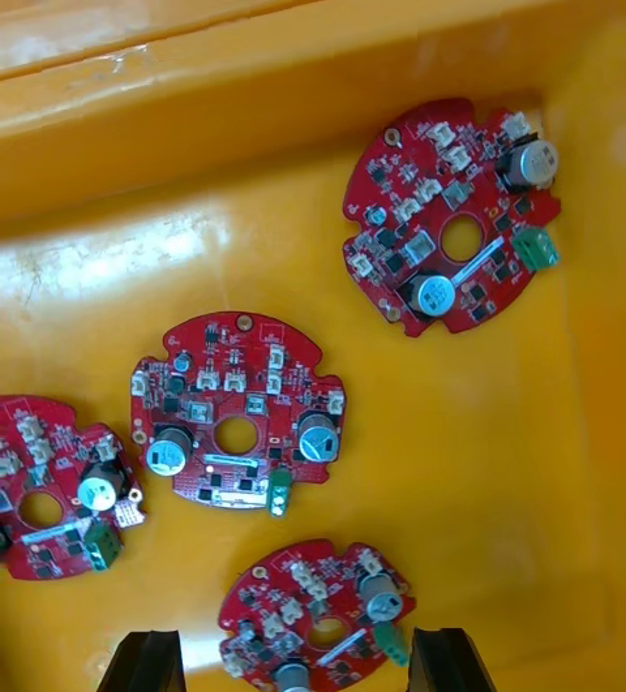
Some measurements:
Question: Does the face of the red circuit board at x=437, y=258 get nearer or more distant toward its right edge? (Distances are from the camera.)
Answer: more distant

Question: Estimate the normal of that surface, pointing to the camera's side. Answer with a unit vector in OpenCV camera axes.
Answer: [0.17, 0.18, -0.97]

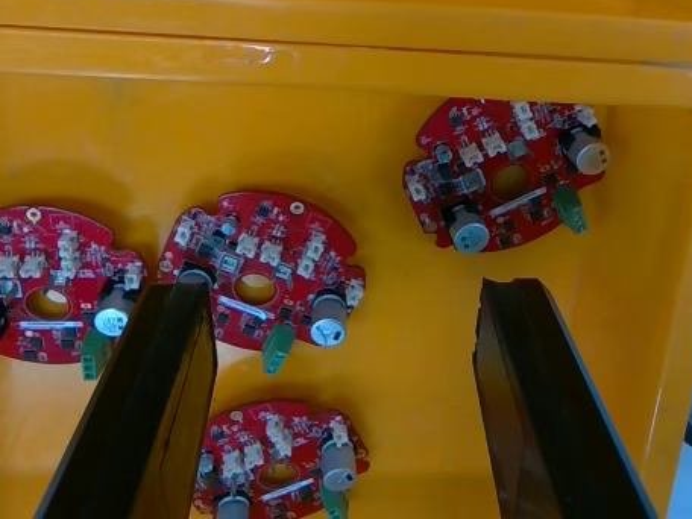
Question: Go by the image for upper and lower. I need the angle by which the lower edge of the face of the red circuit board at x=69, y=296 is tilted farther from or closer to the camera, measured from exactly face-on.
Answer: farther by 46 deg

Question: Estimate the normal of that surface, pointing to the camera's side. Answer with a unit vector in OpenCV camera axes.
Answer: [0.06, 0.67, -0.74]

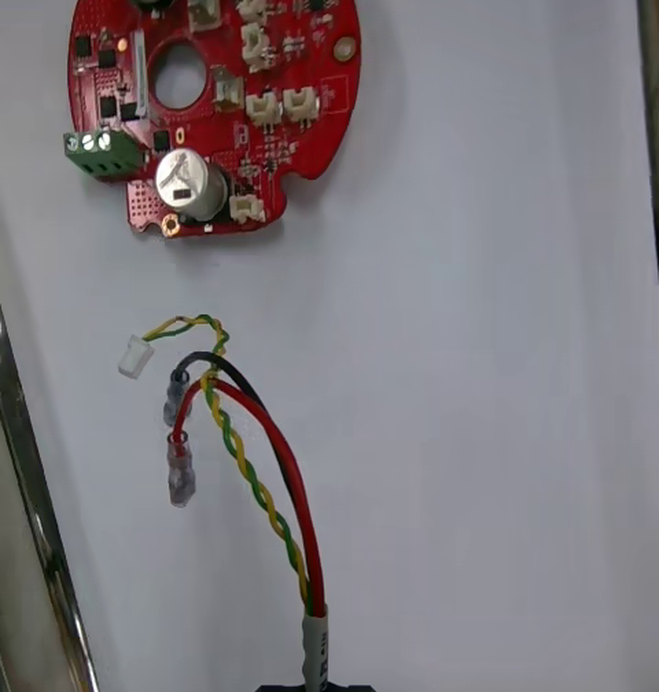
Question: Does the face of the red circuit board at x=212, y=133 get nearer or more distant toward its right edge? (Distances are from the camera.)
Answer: nearer

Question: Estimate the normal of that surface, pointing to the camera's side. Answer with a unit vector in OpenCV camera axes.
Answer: [-0.20, -0.01, -0.98]

